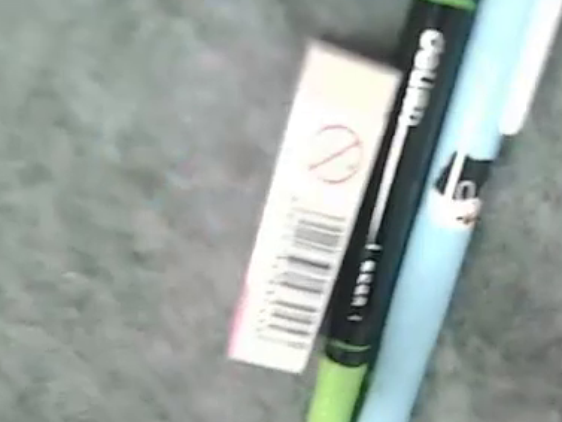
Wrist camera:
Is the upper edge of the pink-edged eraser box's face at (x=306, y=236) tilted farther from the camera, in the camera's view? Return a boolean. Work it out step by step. Normal (right, down, forward): x=-0.03, y=0.25, z=-0.97
Result: false
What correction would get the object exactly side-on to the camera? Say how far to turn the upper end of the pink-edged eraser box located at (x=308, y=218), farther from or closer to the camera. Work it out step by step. Ends: upper (x=355, y=53); lower (x=265, y=369)
Axis, lower to upper (right, down, forward): x=0.26, y=-0.93, z=-0.25
Result: turn it farther from the camera by 15 degrees
